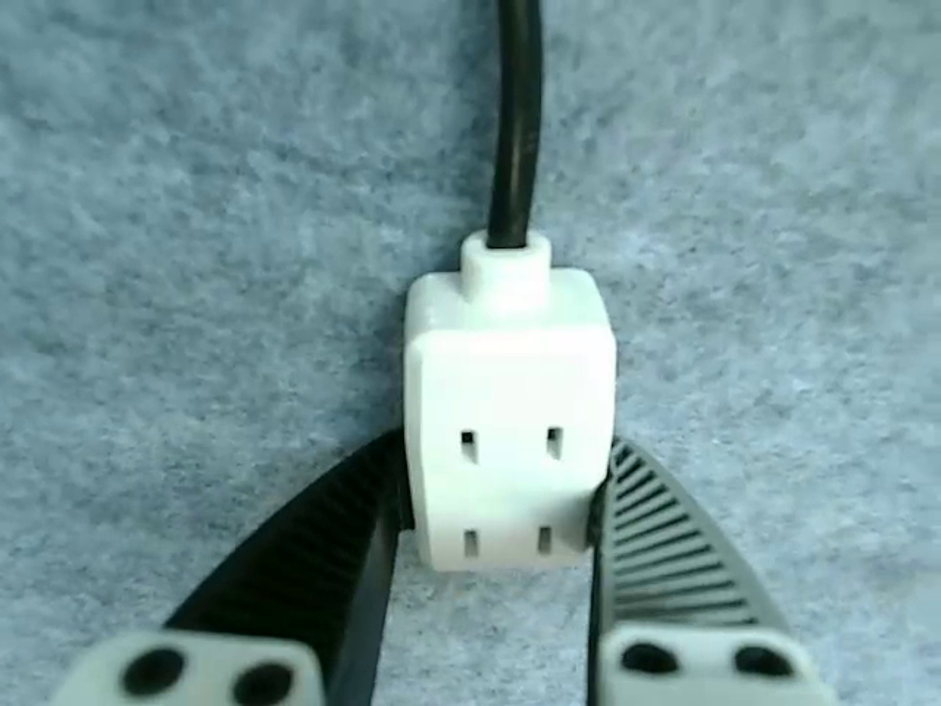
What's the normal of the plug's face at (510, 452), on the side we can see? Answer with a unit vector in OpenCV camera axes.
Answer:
[0.04, 0.53, -0.85]
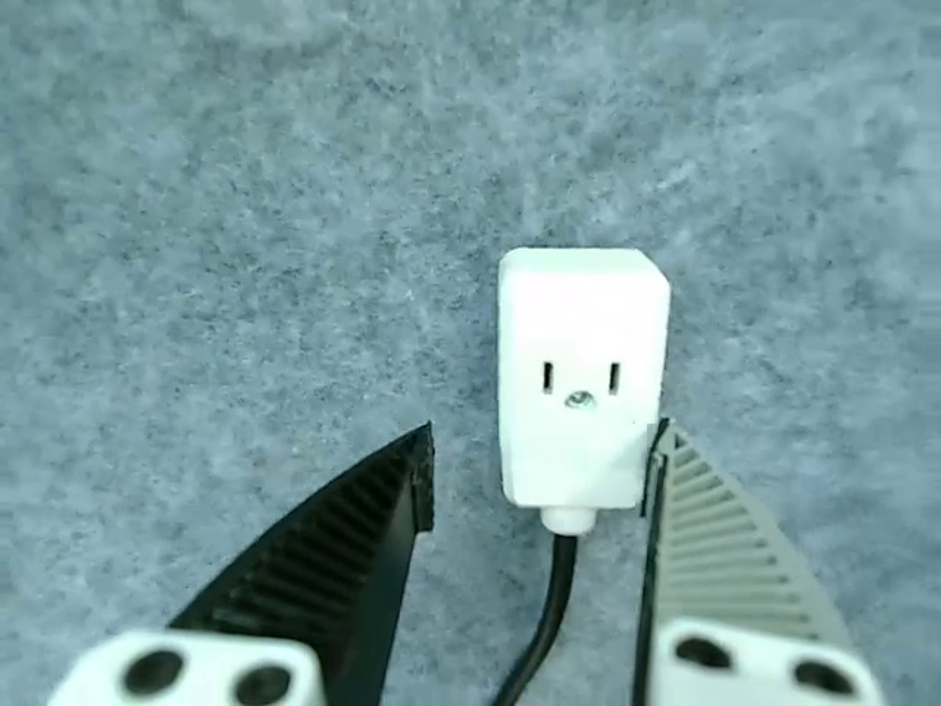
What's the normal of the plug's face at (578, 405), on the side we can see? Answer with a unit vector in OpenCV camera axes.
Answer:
[-0.05, 0.44, -0.90]
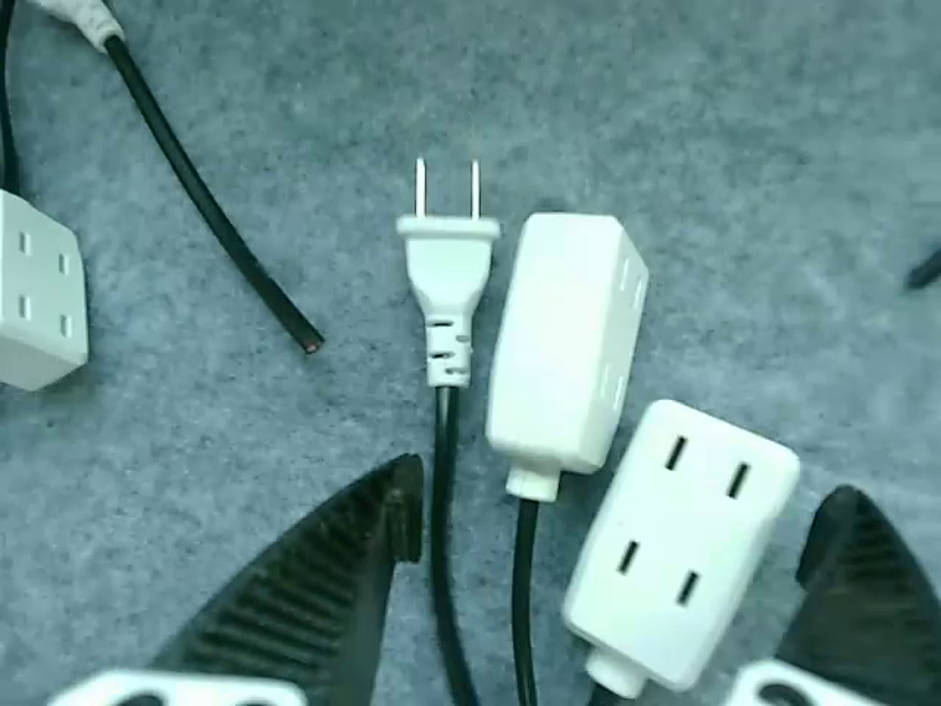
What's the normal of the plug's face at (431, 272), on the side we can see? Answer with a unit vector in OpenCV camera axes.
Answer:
[-0.12, -0.06, -0.99]
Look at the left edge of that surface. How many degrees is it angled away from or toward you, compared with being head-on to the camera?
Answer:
away by 10°
